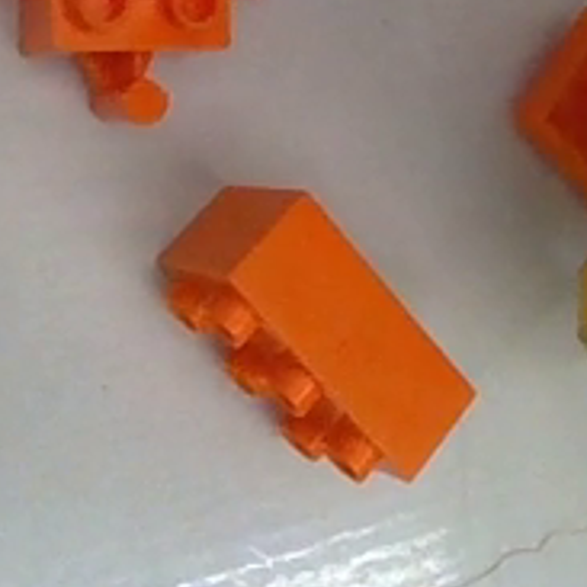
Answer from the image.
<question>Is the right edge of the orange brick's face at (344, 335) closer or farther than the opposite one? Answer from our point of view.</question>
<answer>Farther</answer>
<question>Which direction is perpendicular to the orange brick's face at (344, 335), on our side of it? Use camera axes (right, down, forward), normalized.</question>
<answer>[0.44, 0.11, -0.89]</answer>
